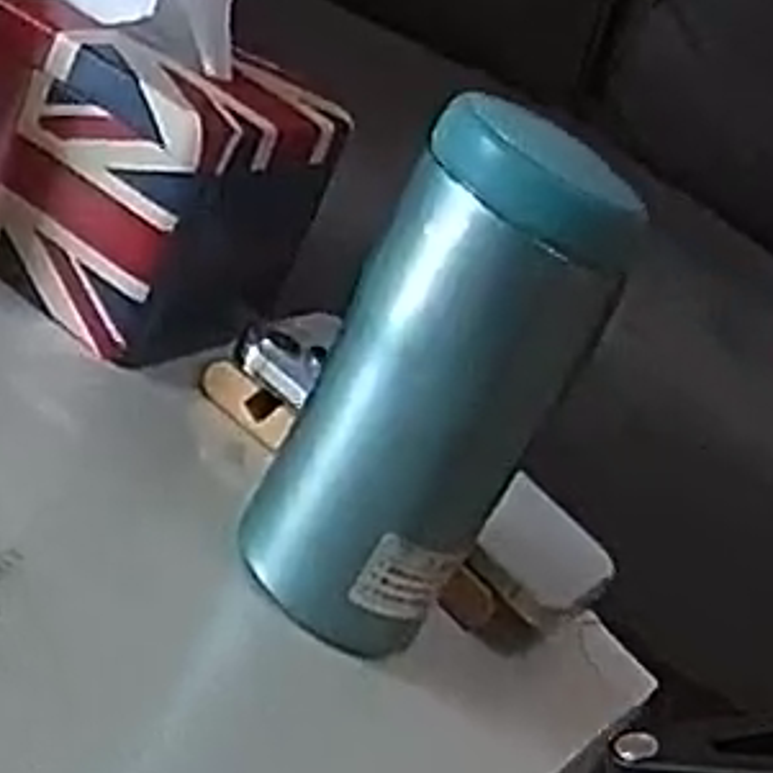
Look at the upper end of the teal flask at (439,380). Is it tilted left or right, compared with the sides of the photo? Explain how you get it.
Ends: upper (563,128); lower (299,627)
Result: right
